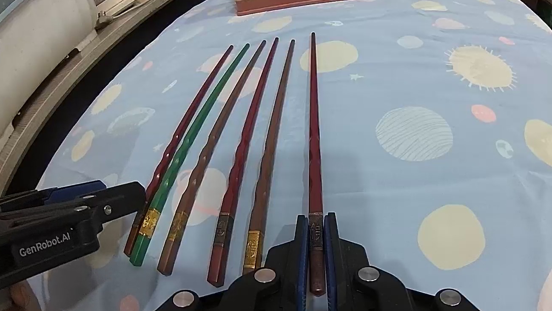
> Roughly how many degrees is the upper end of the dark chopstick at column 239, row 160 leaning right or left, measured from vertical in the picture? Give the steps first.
Ends: upper column 277, row 37; lower column 214, row 286
Result: right by 14 deg
